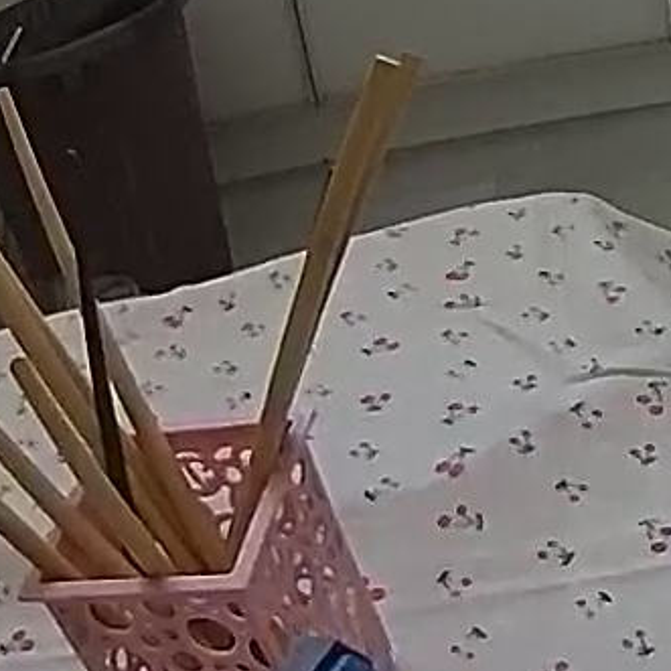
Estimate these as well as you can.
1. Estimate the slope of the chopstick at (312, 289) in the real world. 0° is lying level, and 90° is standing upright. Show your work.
Ends: upper (397, 52); lower (241, 531)
Axis, lower to upper (right, down, forward): x=0.31, y=-0.91, z=-0.26
Up: x=-0.27, y=-0.81, z=-0.51
Result: 53 deg
